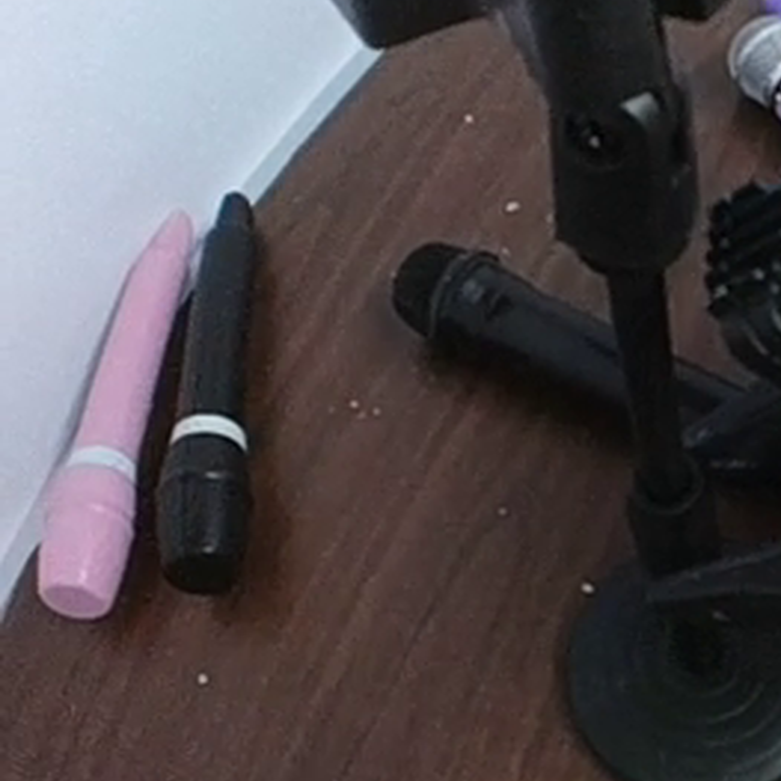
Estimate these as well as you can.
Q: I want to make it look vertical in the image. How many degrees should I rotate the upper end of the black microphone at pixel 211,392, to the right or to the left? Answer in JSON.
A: {"turn": "left", "degrees": 5}
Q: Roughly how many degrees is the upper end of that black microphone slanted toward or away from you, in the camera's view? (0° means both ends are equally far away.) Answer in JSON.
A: {"direction": "away", "degrees": 44}
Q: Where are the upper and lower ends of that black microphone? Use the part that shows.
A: 238,194 and 201,592
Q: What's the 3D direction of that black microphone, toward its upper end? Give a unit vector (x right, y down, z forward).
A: (-0.05, -0.73, 0.68)
